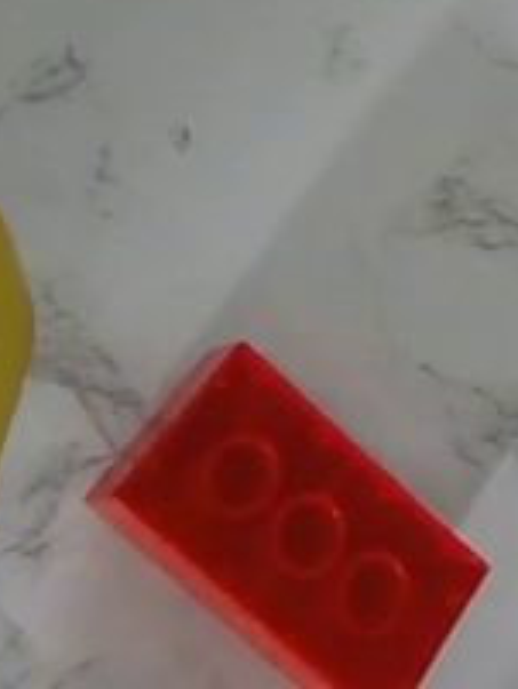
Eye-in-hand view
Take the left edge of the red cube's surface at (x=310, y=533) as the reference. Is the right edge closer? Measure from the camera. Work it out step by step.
Normal (right, down, forward): x=0.36, y=-0.11, z=-0.93
Result: no
